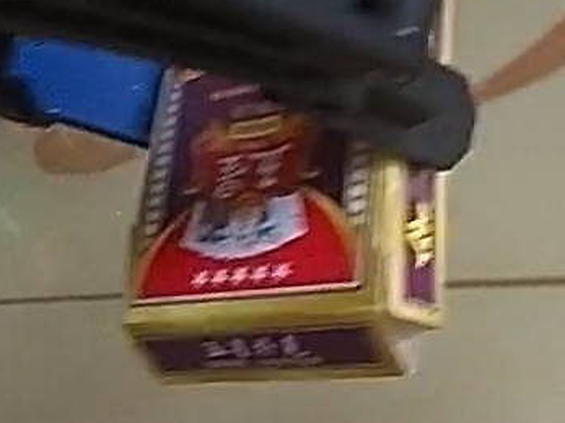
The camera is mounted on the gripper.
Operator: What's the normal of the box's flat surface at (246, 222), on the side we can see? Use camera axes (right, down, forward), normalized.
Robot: [-0.52, -0.35, -0.78]
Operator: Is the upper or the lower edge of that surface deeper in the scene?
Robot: the upper edge
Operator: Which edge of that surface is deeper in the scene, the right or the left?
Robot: the left edge
